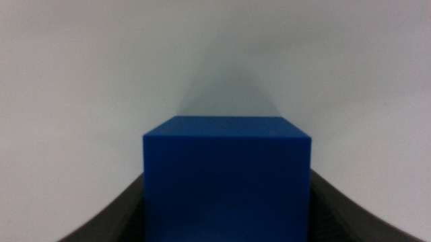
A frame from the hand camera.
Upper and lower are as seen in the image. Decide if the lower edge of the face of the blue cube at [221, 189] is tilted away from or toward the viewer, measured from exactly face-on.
Away from the viewer
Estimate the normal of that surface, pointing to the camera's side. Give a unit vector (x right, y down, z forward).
x=-0.01, y=0.10, z=-1.00
